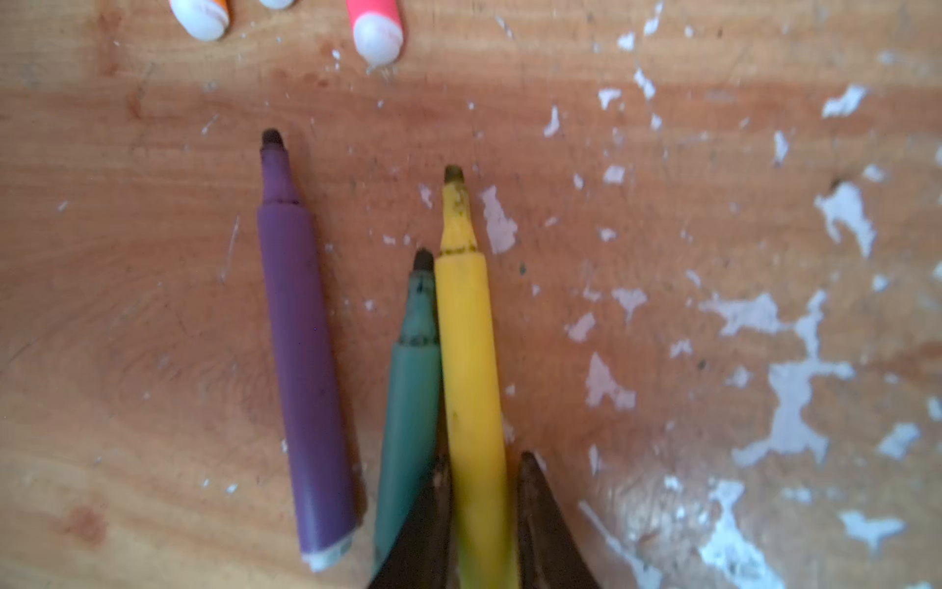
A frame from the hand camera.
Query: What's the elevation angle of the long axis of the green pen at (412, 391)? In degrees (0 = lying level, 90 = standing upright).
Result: 2°
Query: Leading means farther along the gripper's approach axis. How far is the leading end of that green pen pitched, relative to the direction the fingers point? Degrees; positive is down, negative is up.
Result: -59
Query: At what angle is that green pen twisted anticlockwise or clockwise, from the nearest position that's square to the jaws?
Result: clockwise by 8°
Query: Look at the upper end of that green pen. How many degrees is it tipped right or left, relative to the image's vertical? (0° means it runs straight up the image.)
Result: right by 7°
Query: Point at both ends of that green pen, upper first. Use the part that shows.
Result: (428, 250) and (391, 575)
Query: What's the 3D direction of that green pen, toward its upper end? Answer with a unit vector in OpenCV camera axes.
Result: (0.11, -0.99, 0.05)
